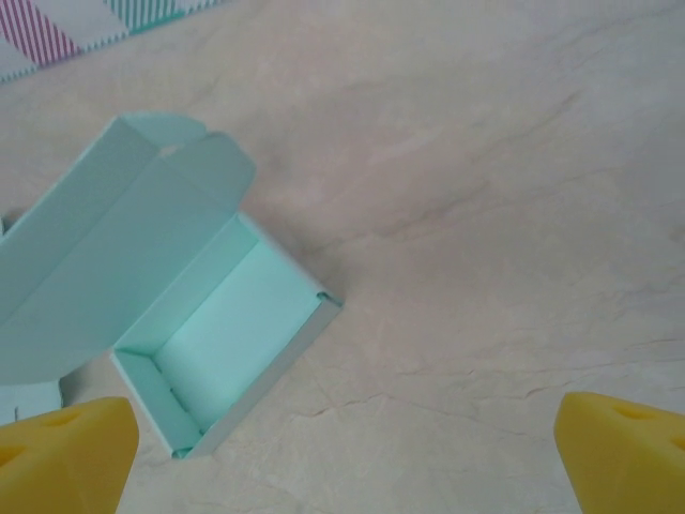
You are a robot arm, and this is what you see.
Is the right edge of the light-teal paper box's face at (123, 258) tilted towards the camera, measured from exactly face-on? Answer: No
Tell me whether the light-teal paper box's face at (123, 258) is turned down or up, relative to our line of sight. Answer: Down
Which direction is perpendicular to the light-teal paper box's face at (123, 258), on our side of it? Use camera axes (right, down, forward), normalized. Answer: (0.71, 0.65, -0.28)
